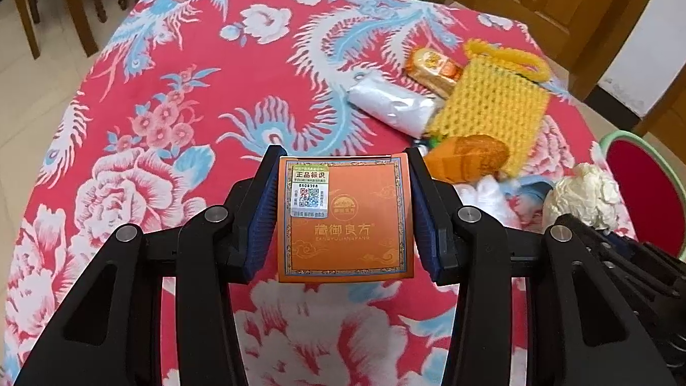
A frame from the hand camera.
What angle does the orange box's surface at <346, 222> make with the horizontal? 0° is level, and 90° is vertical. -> 16°
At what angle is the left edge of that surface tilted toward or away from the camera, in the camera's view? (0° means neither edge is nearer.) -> 1° toward
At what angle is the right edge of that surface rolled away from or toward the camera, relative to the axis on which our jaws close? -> 0°
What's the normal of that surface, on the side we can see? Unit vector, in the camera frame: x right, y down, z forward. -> x=0.01, y=-0.20, z=-0.98
